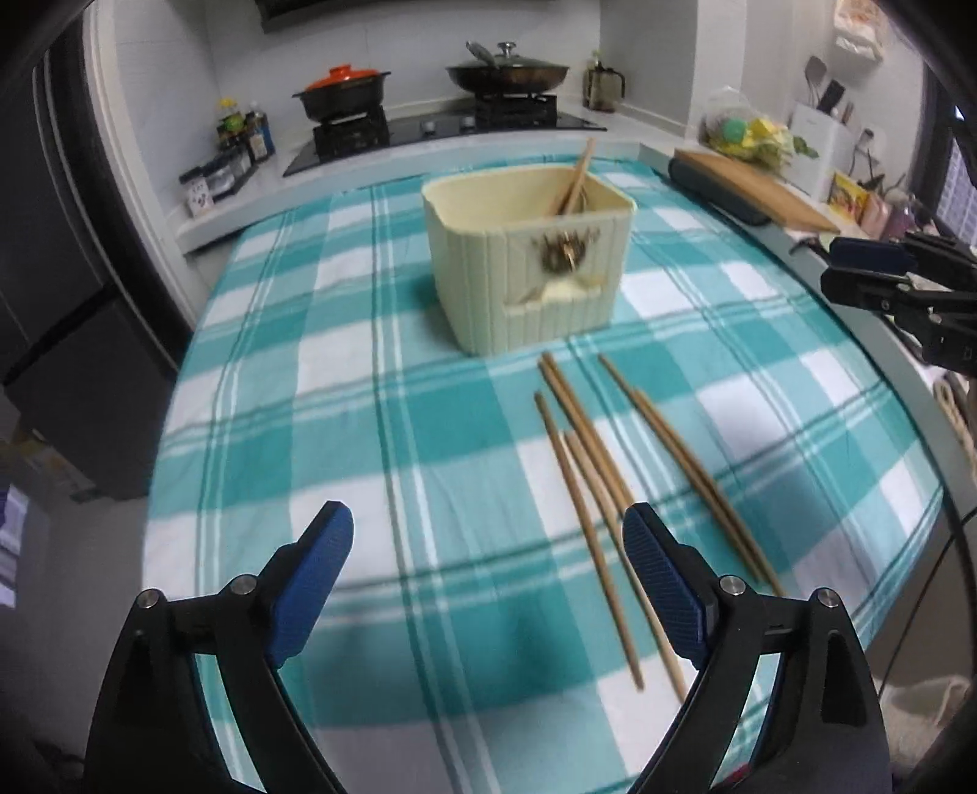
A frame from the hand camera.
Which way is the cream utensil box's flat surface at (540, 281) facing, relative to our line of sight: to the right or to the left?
to the right
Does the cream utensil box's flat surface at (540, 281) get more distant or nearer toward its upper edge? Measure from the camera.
nearer
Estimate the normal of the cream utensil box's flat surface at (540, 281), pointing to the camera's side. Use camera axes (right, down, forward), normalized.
x=0.34, y=0.74, z=-0.58
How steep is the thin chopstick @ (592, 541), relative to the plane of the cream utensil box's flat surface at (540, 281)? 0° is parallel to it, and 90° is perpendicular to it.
83 deg
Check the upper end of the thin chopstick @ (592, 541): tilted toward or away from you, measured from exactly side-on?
away from me
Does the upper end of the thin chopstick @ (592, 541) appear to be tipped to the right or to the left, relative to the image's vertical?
to the left
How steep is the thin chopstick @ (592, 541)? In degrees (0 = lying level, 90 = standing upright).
0 deg
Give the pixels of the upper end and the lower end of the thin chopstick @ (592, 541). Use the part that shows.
(536, 392) and (641, 690)
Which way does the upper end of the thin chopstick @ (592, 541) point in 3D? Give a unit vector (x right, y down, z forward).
x=-0.23, y=-0.76, z=0.61
